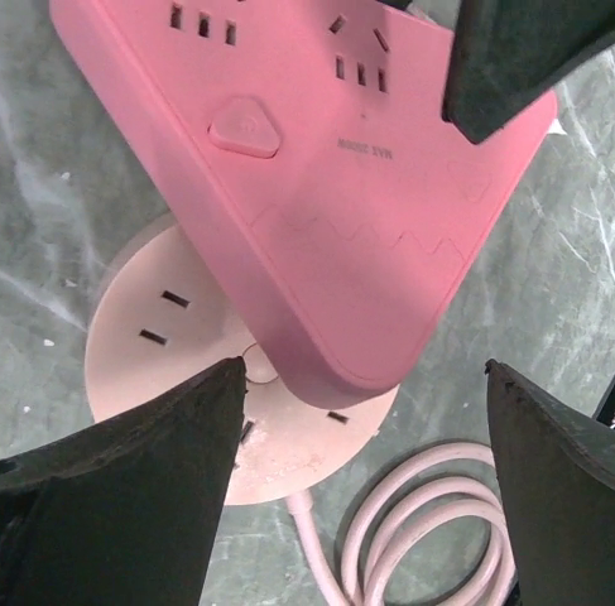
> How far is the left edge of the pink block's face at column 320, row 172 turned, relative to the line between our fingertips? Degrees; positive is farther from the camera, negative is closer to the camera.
-28
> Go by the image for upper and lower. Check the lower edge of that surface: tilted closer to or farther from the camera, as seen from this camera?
Closer
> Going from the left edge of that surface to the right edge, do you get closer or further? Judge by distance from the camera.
Further
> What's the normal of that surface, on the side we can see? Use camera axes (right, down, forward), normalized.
[0.34, -0.24, -0.91]
